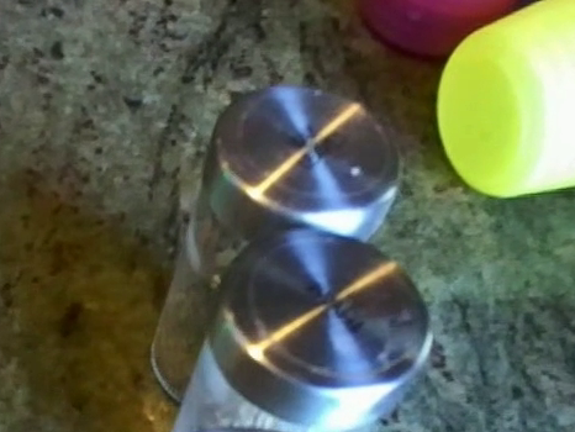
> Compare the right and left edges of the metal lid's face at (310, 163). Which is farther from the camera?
the right edge
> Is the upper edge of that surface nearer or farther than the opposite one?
farther
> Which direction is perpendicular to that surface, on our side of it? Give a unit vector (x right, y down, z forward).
[0.21, -0.64, -0.74]
